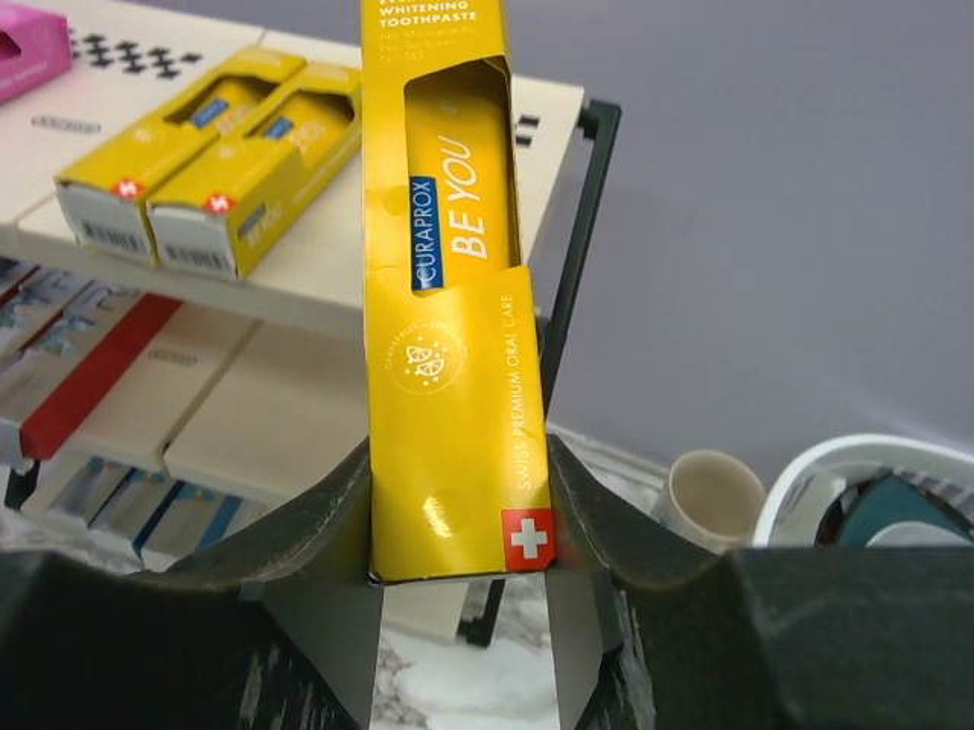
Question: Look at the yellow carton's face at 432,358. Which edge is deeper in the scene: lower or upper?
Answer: the upper edge

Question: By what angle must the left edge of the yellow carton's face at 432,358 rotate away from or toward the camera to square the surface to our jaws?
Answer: turn it 3 deg toward the camera

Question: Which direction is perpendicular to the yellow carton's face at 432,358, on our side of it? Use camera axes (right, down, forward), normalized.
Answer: [-0.07, -0.33, -0.94]

